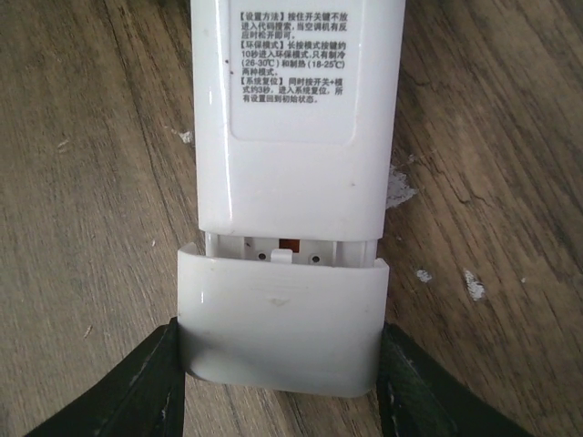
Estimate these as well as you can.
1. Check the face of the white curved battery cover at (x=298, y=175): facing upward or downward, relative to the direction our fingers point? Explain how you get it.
Normal (right, down, forward): x=-0.06, y=0.11, z=-0.99
Fingers: x=0.01, y=-0.42, z=0.91
Result: upward
